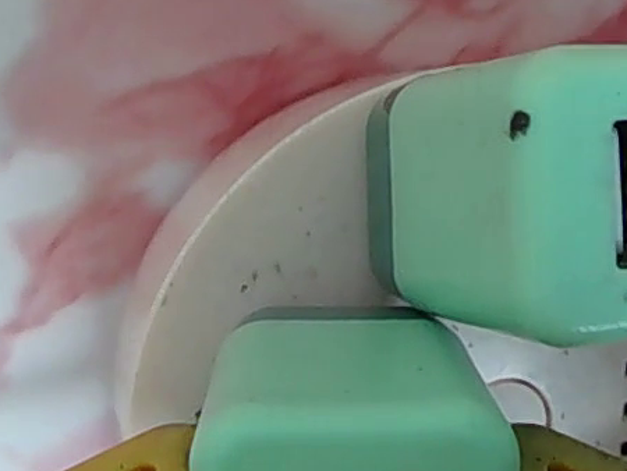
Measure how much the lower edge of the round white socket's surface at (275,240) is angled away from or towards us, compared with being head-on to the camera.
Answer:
away from us by 7°
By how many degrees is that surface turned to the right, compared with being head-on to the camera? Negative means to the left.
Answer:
-4
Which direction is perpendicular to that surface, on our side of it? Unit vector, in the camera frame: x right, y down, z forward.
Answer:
(-0.03, 0.12, -0.99)
